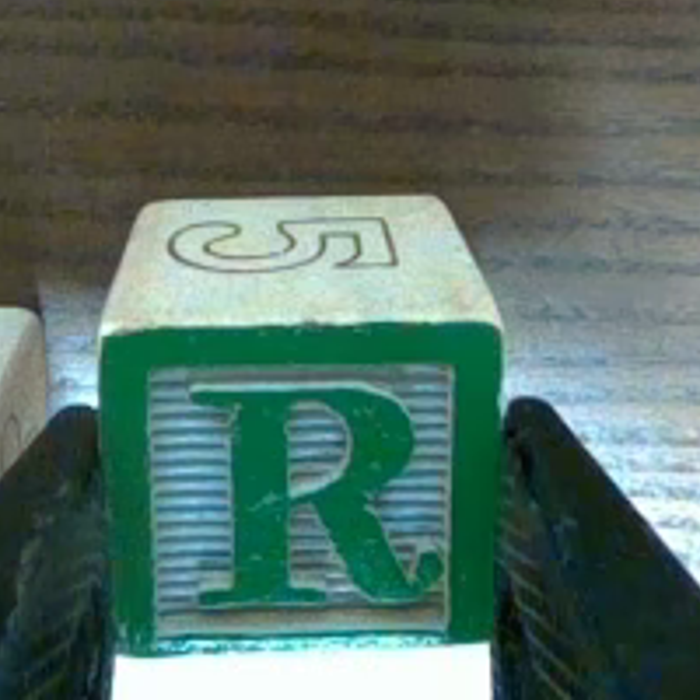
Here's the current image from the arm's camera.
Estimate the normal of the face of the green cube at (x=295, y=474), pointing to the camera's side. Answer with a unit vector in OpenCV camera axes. x=0.06, y=0.33, z=-0.94
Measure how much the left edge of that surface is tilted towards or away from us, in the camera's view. 1 degree towards
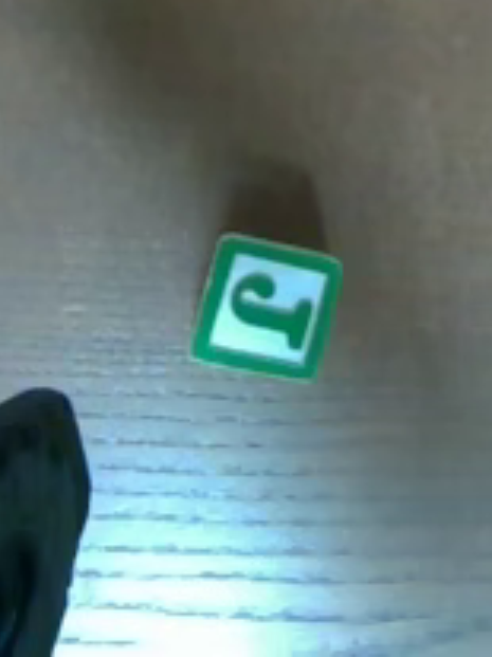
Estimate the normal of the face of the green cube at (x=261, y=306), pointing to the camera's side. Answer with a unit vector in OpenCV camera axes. x=0.03, y=0.09, z=-1.00
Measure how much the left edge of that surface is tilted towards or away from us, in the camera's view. 2 degrees towards
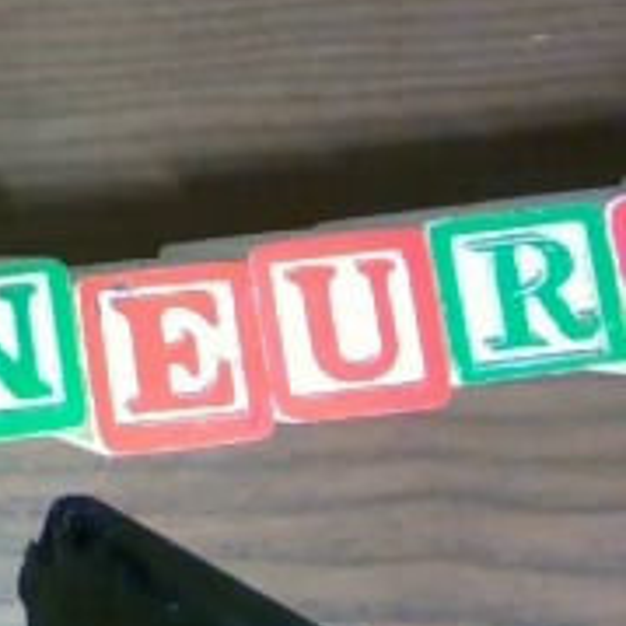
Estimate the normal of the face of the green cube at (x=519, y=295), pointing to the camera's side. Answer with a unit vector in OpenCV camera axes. x=0.55, y=0.03, z=-0.83
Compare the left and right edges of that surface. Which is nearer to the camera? left
